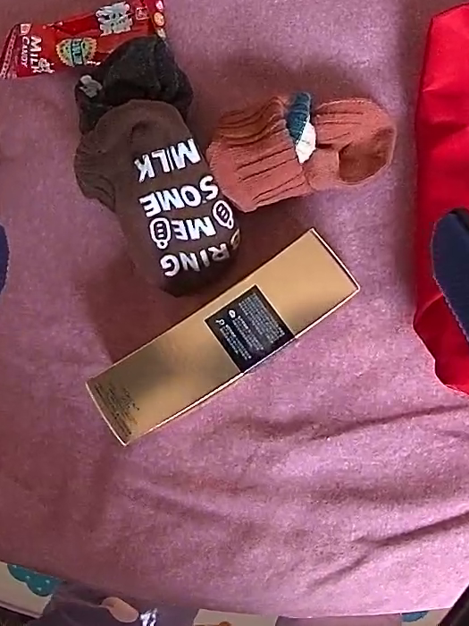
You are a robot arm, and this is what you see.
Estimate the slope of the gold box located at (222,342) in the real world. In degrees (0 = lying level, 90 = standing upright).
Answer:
4°
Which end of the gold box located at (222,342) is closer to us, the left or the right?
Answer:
right
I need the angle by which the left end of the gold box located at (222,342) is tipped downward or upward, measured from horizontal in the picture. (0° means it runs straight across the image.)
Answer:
35° down
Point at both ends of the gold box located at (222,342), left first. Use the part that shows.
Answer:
(103,419) and (335,255)
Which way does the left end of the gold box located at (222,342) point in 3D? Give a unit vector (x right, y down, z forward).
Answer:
[-0.79, 0.60, 0.12]
